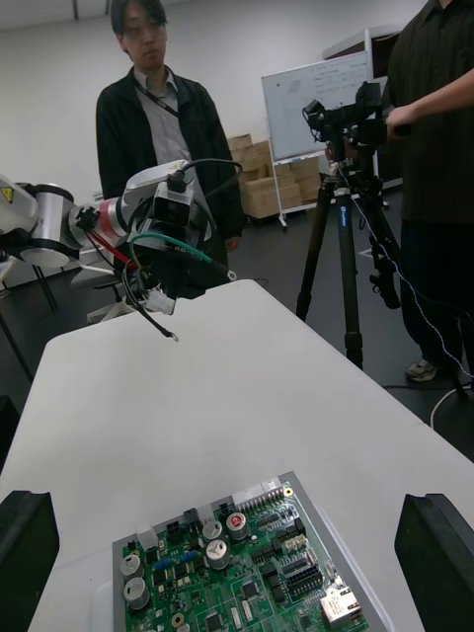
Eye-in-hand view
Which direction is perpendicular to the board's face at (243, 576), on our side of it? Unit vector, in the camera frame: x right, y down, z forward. (-0.21, -0.87, -0.45)
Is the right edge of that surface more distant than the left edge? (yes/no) No
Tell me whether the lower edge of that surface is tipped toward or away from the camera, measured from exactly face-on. Toward
